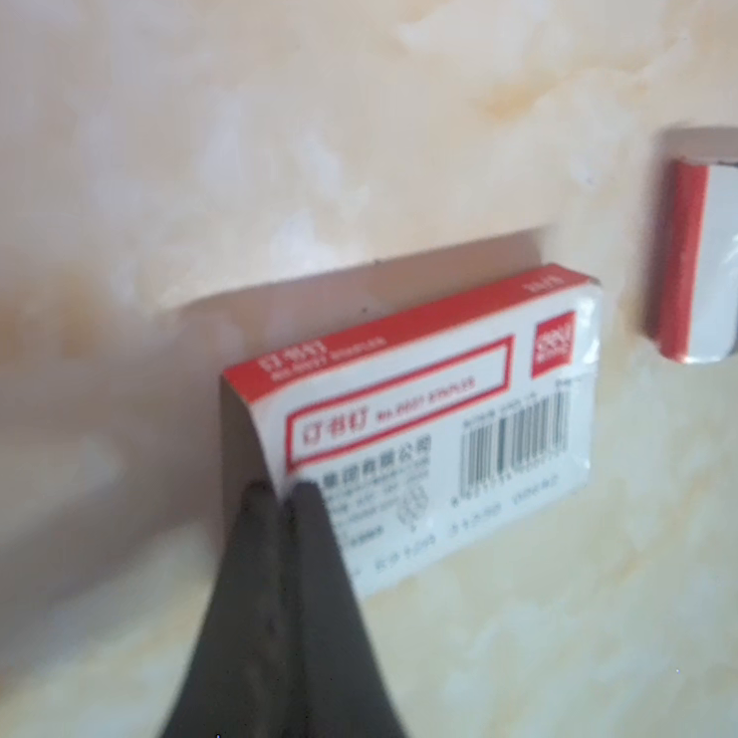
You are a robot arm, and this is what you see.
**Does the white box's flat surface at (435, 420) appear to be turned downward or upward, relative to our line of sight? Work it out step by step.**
Normal (right, down, forward): (0.56, 0.38, -0.74)
Result: Downward.

